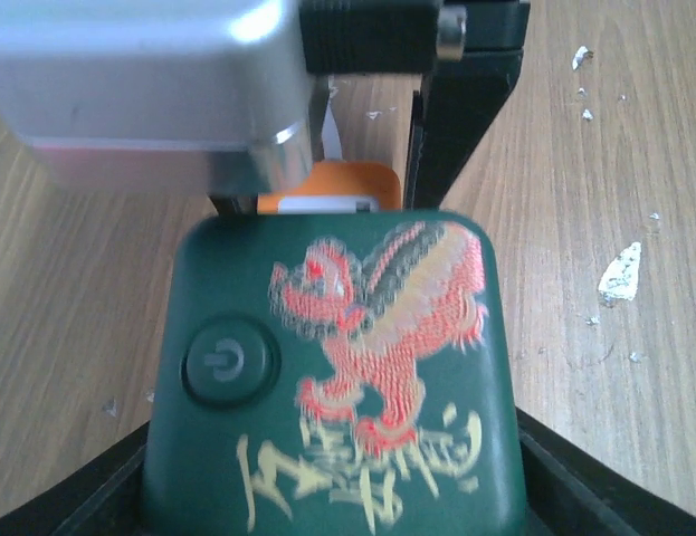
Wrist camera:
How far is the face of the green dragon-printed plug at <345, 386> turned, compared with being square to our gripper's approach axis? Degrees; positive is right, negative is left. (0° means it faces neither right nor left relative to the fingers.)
-1

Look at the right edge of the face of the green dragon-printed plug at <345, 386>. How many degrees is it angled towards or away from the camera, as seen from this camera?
0°

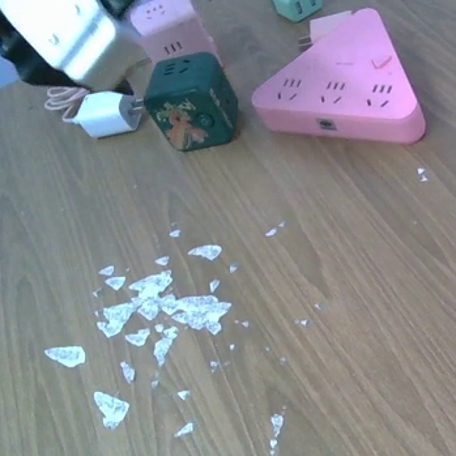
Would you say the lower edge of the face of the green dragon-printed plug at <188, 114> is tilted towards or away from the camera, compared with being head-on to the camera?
Away from the camera

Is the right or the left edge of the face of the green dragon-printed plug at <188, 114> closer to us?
The right edge

